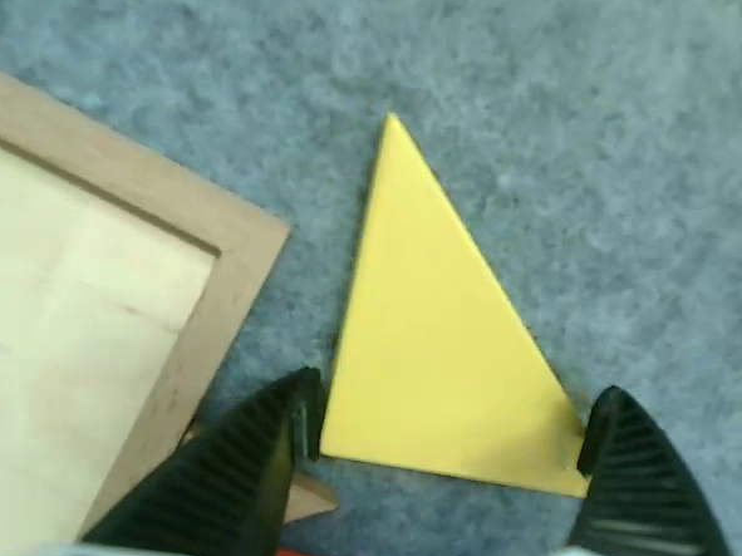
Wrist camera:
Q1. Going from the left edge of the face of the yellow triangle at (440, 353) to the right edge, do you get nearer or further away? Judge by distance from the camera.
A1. further away

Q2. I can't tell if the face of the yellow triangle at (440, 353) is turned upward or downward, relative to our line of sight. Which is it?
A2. down

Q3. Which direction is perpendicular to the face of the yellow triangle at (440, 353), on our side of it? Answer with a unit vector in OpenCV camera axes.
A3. (0.09, 0.18, -0.98)

